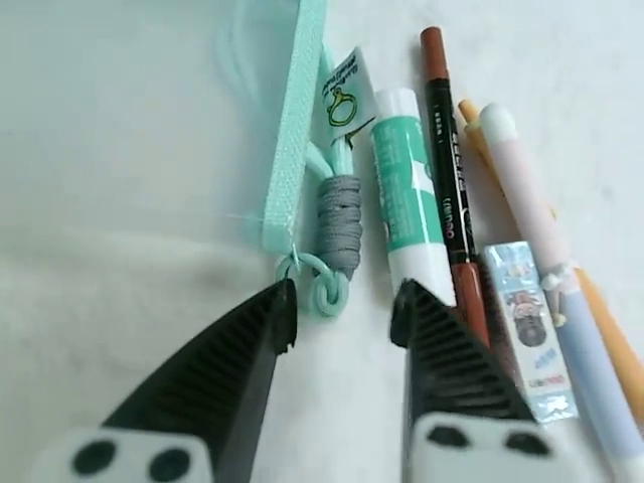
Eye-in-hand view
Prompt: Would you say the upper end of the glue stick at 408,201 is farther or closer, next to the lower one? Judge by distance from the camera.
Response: farther

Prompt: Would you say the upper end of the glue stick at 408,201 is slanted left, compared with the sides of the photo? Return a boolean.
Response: true

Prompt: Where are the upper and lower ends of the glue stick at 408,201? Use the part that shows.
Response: 389,89 and 427,309

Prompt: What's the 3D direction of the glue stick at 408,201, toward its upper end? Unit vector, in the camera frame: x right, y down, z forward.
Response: (-0.13, -0.97, 0.21)

